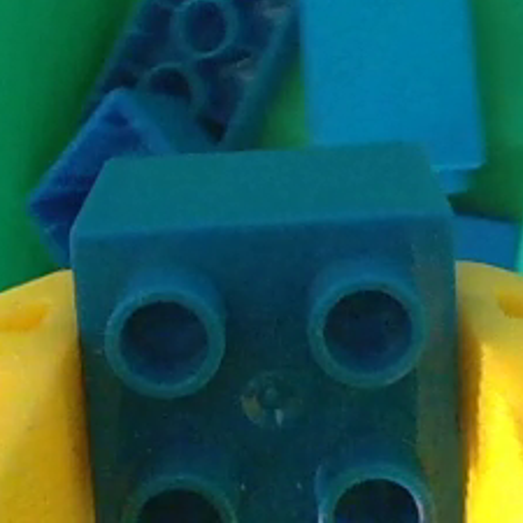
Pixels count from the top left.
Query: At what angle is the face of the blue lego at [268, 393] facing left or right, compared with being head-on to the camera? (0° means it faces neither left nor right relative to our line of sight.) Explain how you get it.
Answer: Normal (right, down, forward): [-0.02, 0.38, -0.92]
Result: Left by 1 degree.
